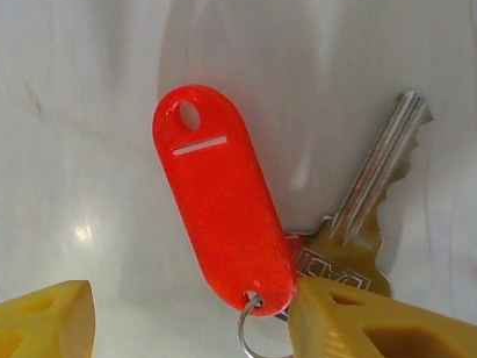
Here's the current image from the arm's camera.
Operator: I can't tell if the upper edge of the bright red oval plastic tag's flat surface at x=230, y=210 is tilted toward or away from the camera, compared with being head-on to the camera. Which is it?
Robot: toward the camera
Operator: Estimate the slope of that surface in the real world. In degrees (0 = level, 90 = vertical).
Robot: 0°
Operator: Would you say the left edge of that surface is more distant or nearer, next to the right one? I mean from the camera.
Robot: more distant
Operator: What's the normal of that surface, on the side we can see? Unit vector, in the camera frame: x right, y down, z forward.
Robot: [-0.14, 0.27, -0.95]
